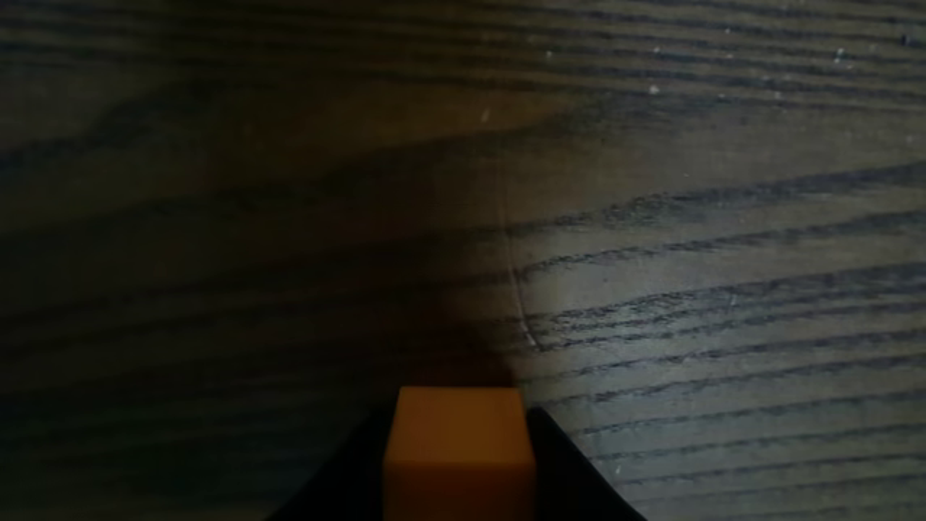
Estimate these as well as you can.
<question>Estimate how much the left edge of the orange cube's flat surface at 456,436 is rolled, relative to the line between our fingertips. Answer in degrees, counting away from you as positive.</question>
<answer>-2</answer>
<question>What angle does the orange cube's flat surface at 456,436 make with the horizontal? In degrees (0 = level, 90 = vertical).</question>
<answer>84°</answer>
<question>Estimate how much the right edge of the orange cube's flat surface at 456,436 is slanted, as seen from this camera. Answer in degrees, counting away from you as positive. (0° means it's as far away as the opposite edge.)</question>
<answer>3</answer>
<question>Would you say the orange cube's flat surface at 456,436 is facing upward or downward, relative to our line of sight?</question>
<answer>up</answer>
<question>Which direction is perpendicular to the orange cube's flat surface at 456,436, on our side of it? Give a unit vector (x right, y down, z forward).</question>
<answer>(0.04, -0.95, -0.31)</answer>
